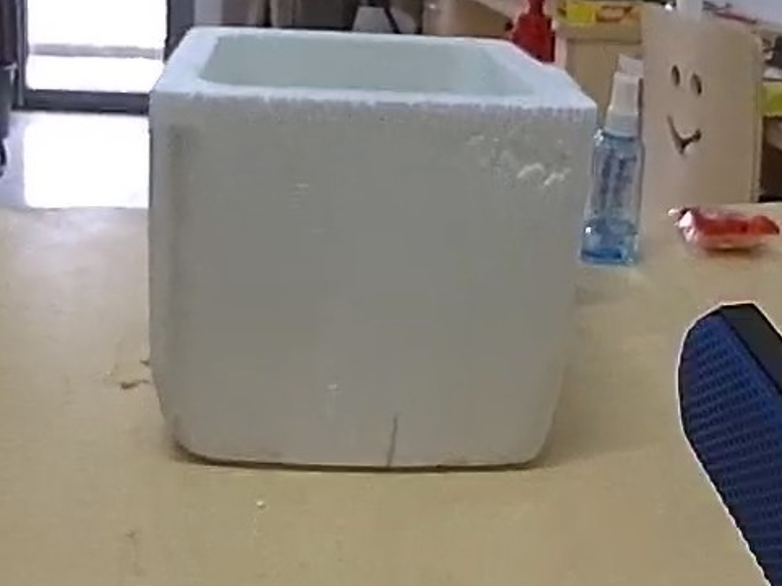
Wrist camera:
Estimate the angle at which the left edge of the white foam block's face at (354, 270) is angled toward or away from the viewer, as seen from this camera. 4° toward.
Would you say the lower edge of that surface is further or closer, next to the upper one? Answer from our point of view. Further.
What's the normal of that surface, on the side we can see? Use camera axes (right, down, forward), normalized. x=0.10, y=0.39, z=-0.91
